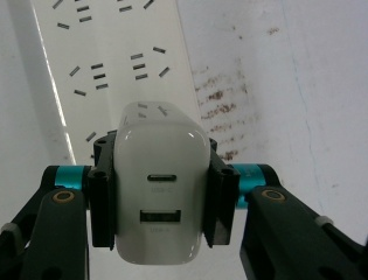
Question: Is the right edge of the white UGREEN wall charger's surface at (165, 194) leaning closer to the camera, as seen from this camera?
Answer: no

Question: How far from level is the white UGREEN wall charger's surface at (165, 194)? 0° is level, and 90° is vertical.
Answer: 9 degrees

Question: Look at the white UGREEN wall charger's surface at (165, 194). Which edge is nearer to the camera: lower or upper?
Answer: the upper edge

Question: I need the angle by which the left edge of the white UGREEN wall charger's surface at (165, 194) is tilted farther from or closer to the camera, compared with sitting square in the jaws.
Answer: 1 degree farther from the camera

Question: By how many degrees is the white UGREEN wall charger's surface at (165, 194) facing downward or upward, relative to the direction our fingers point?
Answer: 4 degrees upward

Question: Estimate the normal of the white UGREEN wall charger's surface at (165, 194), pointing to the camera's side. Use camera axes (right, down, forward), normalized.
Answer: [0.21, 0.25, -0.95]

